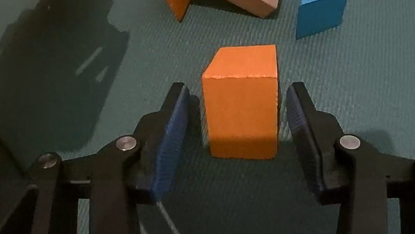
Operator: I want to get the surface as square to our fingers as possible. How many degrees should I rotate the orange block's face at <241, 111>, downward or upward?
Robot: turn it 8 degrees downward
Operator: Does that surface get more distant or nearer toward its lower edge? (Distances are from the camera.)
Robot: more distant
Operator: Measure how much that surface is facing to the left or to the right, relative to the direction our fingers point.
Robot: 8 degrees to the left
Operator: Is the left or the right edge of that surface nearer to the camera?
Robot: the right edge
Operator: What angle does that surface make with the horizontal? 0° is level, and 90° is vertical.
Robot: 42 degrees
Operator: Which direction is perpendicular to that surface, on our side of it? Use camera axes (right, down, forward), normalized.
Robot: x=-0.24, y=0.46, z=-0.85
